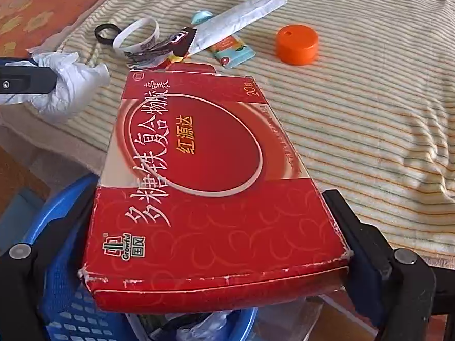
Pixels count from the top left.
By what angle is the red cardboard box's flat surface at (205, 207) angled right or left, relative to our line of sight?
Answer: 4 deg right
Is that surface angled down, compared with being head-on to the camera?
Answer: No
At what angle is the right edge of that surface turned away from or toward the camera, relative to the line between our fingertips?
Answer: 3 deg away
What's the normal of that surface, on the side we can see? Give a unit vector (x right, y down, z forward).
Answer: (0.09, -0.73, -0.68)
